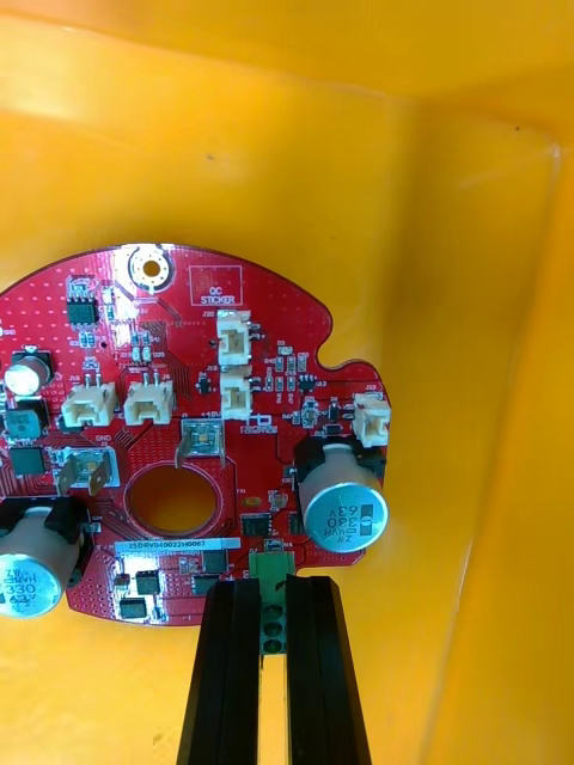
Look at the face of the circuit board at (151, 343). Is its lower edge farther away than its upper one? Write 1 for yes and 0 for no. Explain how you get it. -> Normal (right, down, forward): (0.15, 0.29, -0.94)
Result: 1
